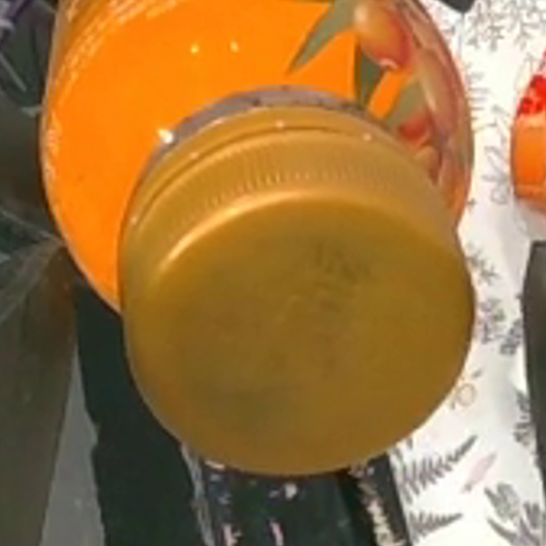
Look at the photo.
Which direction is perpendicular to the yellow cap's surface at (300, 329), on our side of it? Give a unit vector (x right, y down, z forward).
[0.06, 0.49, -0.87]
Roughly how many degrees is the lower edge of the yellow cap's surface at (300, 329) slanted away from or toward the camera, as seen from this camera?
Away by 32°.
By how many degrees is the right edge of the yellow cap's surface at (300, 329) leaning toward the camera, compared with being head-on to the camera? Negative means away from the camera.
-5
